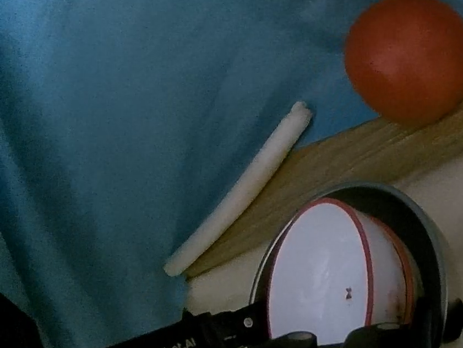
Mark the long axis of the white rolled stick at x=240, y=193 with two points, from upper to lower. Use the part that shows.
x=313, y=112 and x=173, y=279
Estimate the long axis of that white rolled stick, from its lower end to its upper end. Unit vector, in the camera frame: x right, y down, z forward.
(0.52, -0.62, -0.58)
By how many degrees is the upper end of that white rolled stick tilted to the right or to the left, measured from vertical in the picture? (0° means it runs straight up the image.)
Right by 40 degrees.
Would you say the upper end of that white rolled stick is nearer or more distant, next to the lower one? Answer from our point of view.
Nearer.
